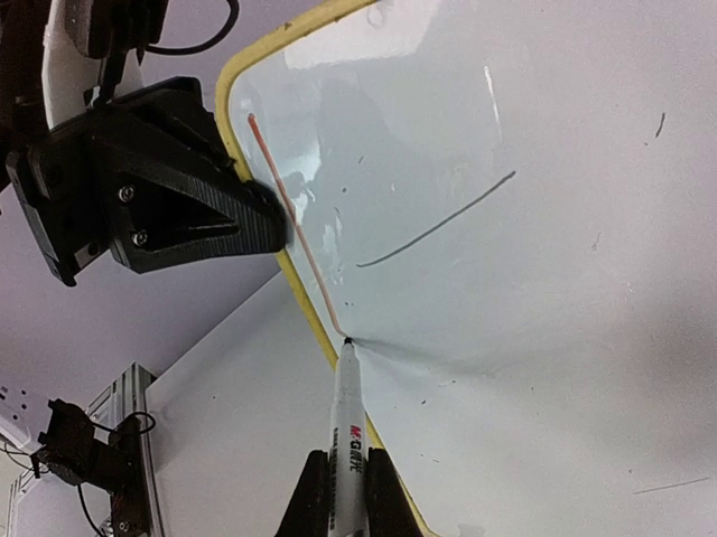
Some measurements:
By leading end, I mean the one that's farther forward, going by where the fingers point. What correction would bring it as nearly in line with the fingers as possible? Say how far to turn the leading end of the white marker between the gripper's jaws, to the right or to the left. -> 0 degrees
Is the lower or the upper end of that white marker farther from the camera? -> the upper end
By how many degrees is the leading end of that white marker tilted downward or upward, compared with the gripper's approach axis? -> 4 degrees downward
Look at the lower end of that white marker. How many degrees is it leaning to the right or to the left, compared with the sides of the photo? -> 0 degrees
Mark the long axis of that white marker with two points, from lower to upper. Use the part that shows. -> (347,536) and (348,338)
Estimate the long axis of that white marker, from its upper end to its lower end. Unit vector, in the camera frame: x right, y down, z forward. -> x=0.02, y=0.38, z=-0.92
